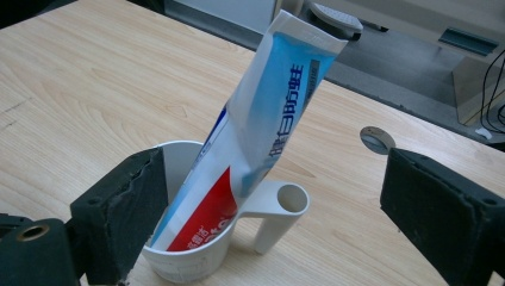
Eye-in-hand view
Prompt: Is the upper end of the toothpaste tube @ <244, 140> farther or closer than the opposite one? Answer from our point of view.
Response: closer

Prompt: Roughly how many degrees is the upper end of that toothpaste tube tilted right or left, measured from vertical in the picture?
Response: 33 degrees right

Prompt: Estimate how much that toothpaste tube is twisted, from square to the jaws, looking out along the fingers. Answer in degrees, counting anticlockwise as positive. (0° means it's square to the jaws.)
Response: -30

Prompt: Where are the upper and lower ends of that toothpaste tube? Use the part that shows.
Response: <319, 24> and <170, 257>

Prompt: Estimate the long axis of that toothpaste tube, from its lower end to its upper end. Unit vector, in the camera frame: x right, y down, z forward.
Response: [0.49, -0.75, -0.45]

